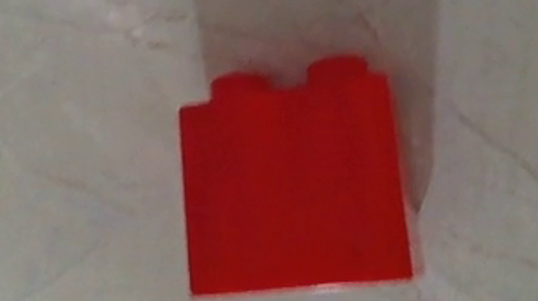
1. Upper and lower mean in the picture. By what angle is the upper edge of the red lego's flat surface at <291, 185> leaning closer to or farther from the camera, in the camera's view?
farther by 6°
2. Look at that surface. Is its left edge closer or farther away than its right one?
farther away
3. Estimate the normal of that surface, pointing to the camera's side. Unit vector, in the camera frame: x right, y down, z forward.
[-0.24, -0.15, -0.96]
